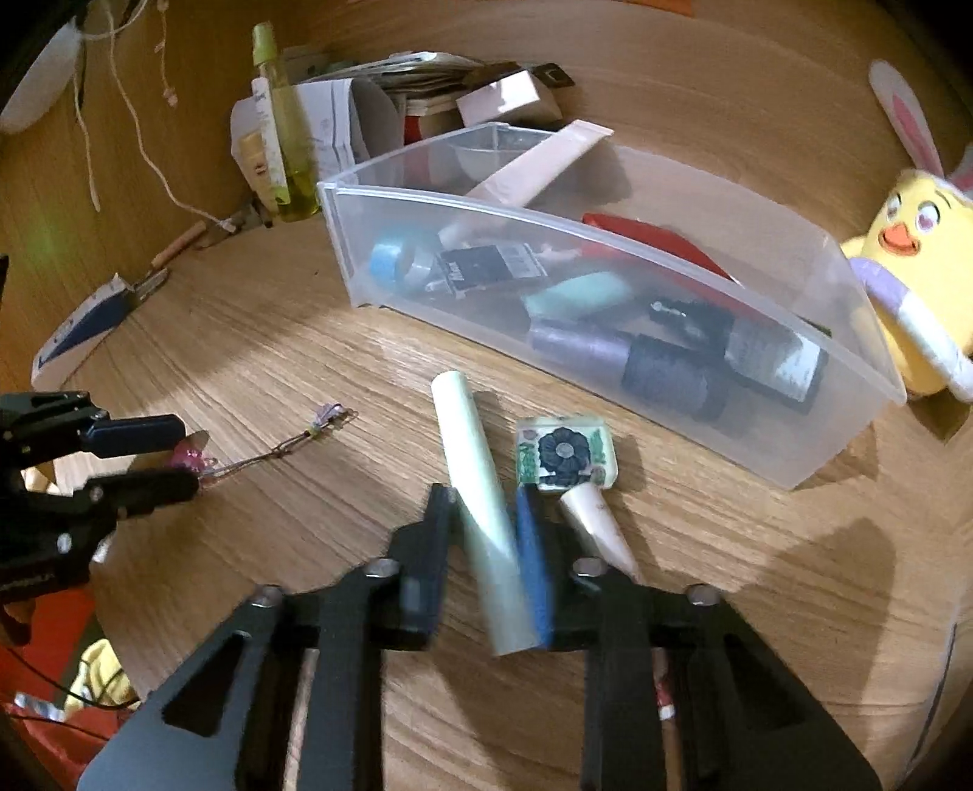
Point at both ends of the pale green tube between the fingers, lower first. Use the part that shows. (520, 650) and (447, 371)
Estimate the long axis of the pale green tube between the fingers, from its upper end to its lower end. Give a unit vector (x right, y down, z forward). (0.24, 0.73, -0.64)
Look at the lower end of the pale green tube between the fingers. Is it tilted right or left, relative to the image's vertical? right
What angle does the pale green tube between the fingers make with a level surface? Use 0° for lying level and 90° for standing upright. 1°
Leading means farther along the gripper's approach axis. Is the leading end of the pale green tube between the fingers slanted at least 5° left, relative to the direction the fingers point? yep
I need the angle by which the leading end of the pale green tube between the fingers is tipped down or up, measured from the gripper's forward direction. 35° up
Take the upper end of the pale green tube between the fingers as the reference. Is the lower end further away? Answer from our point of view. nope
